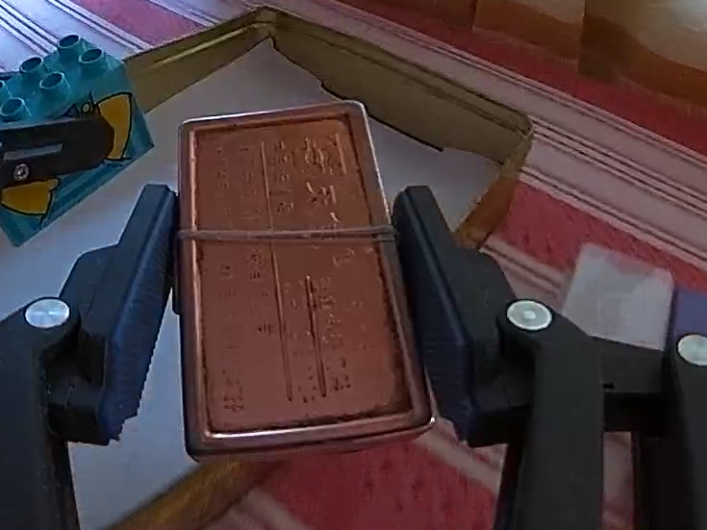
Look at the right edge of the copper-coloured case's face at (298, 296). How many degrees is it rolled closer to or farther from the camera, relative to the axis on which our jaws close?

Closer to the camera by 5 degrees

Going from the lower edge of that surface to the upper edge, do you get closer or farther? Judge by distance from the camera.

Farther

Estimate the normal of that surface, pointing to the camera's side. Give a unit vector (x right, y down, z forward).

[0.02, -0.46, -0.89]

